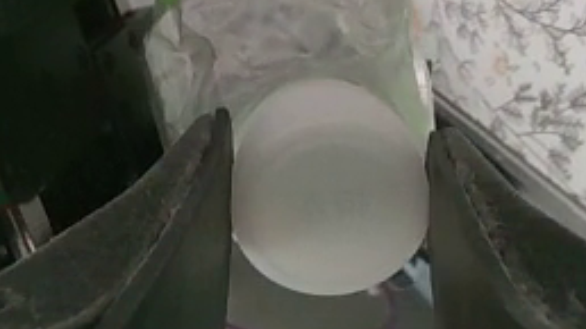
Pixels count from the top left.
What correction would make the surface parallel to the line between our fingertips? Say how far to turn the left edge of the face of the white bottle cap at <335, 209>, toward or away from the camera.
turn it 7° away from the camera
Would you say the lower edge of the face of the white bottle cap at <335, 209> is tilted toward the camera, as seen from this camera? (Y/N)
N
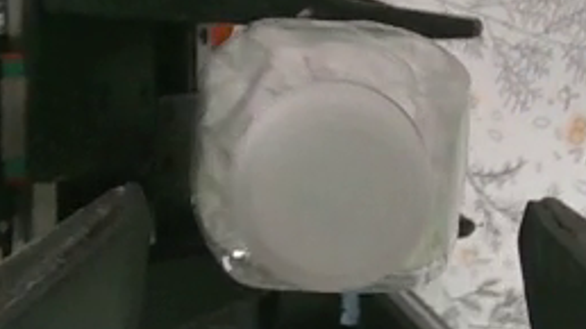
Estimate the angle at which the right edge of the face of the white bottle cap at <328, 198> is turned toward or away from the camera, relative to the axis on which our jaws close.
1° toward the camera
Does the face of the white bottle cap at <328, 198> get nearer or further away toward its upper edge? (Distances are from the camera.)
nearer
